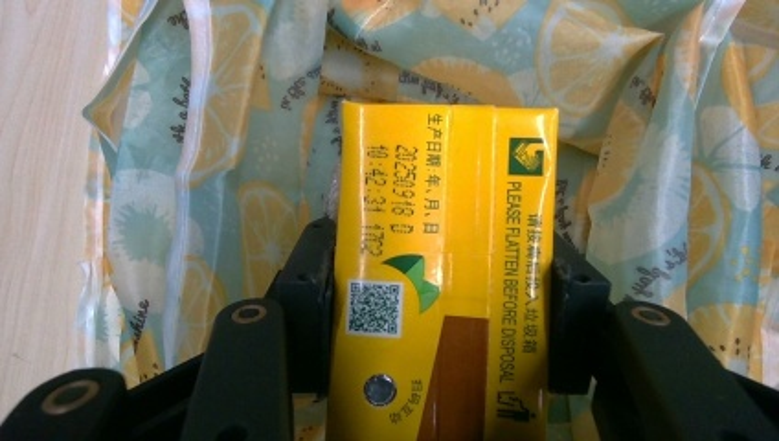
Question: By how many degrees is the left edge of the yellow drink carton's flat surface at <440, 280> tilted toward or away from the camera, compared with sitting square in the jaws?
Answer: toward the camera by 1°

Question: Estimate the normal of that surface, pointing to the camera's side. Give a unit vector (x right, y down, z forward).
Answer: [0.01, -0.02, -1.00]

